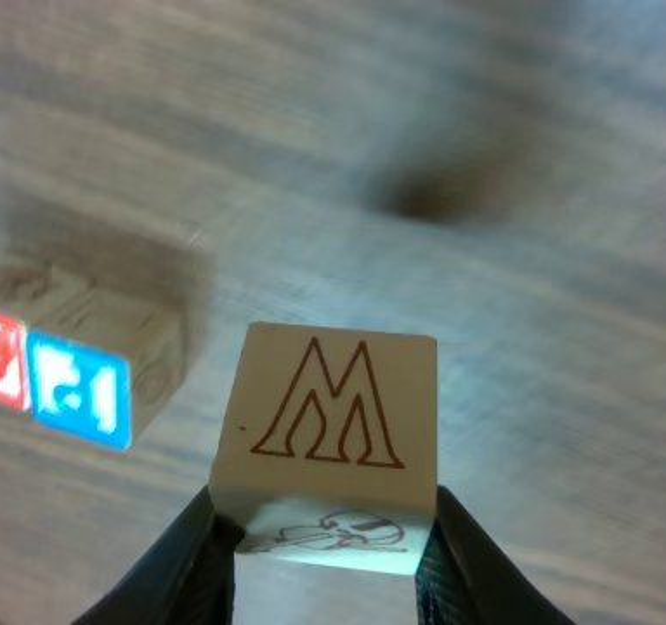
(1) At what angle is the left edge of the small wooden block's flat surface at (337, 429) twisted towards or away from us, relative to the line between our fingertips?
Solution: Away by 3°.
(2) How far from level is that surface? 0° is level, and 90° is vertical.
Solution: 68°.
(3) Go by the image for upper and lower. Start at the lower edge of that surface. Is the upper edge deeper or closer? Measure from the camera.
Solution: Deeper.
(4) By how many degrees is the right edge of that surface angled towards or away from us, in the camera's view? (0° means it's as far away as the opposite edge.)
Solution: Towards by 2°.
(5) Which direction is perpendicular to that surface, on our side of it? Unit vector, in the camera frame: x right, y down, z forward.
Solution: x=-0.04, y=-0.65, z=-0.76
